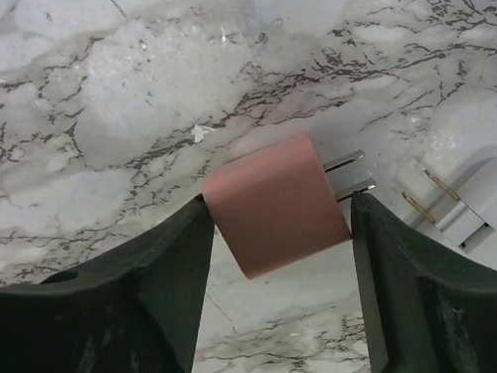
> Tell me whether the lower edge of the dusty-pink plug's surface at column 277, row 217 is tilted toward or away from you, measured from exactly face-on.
Away
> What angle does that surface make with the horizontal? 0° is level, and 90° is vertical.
6 deg
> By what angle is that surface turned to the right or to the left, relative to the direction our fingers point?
4 deg right
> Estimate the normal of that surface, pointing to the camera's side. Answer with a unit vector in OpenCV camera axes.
[-0.09, 0.33, -0.94]
